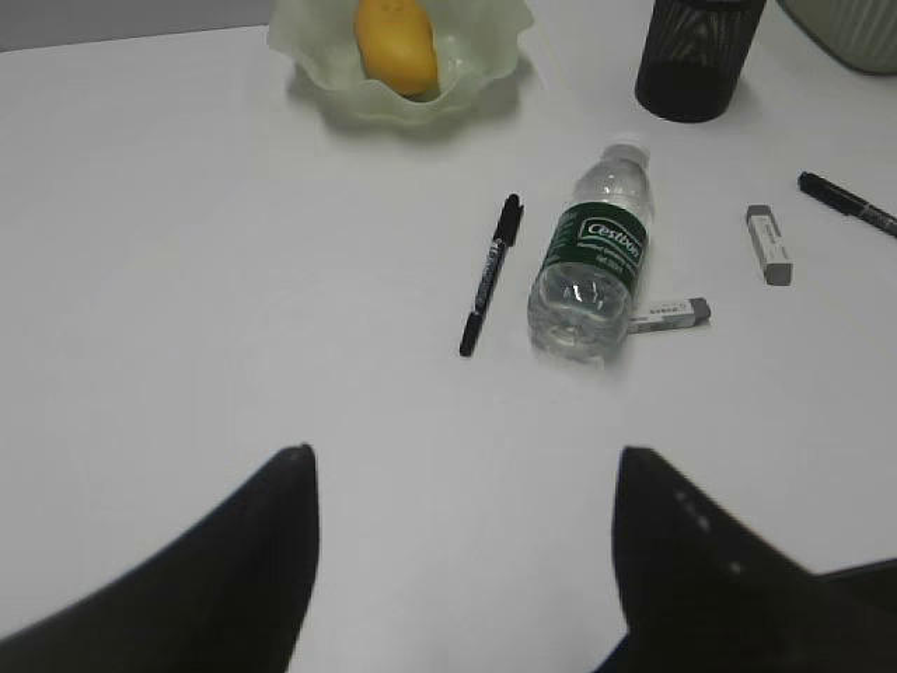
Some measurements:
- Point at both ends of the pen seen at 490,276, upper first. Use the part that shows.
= 517,195 and 463,356
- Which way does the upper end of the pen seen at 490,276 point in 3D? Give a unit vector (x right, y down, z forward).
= (0.28, -0.78, 0.55)
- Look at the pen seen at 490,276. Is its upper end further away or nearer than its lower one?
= Further away
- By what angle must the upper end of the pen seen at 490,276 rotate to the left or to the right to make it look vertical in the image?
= Turn it left by 19 degrees
